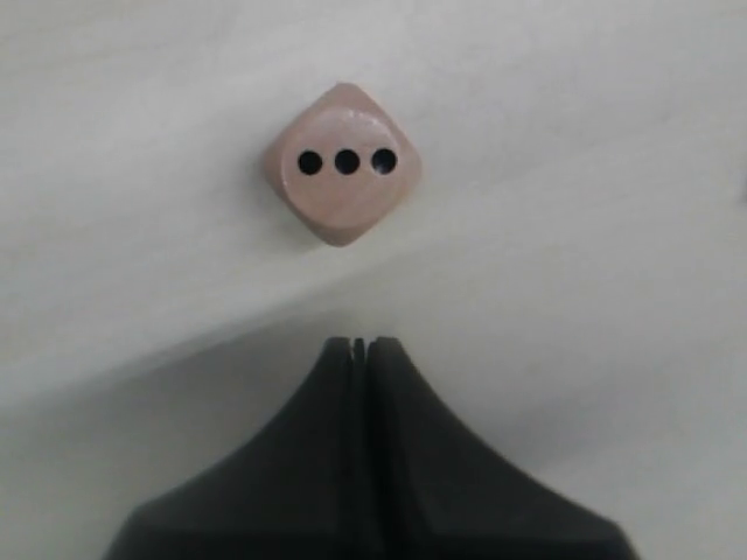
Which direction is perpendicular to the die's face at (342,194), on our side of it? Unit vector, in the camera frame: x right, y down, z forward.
(0.08, 0.11, -0.99)
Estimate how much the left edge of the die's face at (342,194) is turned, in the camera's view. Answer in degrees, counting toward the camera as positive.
1
